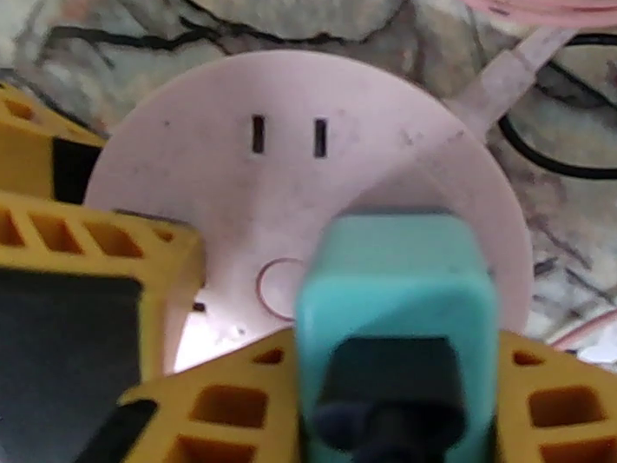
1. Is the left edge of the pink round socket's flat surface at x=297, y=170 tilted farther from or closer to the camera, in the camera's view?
Farther
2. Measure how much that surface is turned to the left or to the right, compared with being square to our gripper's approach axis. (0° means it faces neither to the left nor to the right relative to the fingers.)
0 degrees
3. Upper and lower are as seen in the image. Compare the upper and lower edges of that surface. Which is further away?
Lower
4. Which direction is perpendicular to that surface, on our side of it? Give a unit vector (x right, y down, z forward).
(-0.16, 0.27, -0.95)
